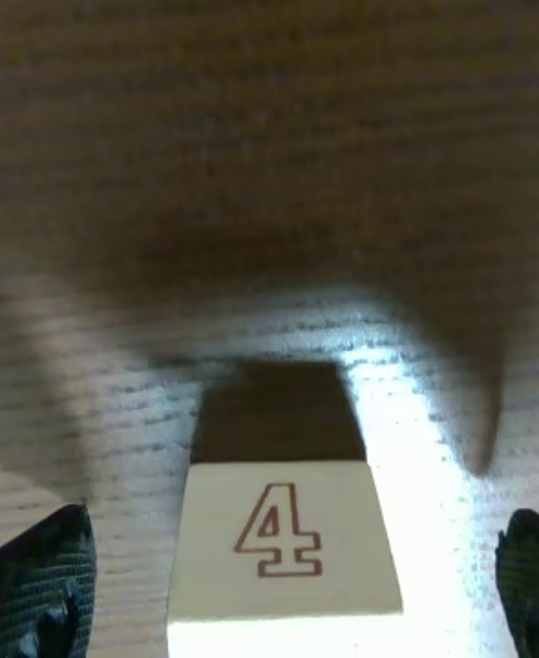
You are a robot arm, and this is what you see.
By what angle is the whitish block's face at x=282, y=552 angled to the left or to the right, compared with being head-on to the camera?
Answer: Right by 1°
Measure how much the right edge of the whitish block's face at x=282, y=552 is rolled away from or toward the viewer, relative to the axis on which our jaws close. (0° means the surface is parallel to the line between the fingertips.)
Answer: Away by 1°
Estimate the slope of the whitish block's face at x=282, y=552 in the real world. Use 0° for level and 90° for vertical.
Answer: 90°
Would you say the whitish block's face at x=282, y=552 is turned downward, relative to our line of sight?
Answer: No
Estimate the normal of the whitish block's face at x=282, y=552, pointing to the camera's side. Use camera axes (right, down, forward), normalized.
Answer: [0.01, -0.89, -0.46]
